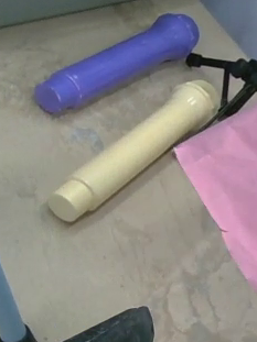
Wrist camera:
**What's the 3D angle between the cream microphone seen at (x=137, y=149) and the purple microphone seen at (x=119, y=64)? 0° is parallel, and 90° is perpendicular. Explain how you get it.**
Ends: right (x=213, y=87); left (x=55, y=215)
Axis, left to right (right, down, forward): x=0.55, y=-0.50, z=0.67
Other ends: right (x=196, y=25); left (x=39, y=105)
Other axis, left to right: x=0.56, y=-0.49, z=0.67
Result: 1°.

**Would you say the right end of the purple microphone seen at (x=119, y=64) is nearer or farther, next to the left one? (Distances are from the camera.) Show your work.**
Ends: right (x=196, y=25); left (x=39, y=105)
Axis, left to right (right, down, forward): x=0.56, y=-0.49, z=0.67
Result: Farther.

